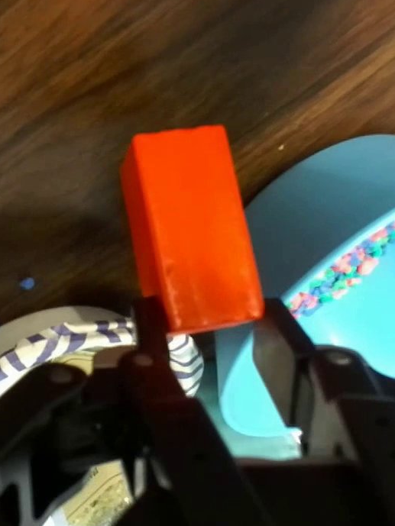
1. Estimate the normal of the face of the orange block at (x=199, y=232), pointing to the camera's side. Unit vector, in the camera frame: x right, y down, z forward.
(0.28, -0.28, -0.92)
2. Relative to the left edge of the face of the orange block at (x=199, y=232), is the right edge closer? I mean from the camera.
no
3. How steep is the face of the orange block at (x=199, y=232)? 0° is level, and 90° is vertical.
63°
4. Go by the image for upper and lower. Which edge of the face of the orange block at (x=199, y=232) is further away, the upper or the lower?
upper
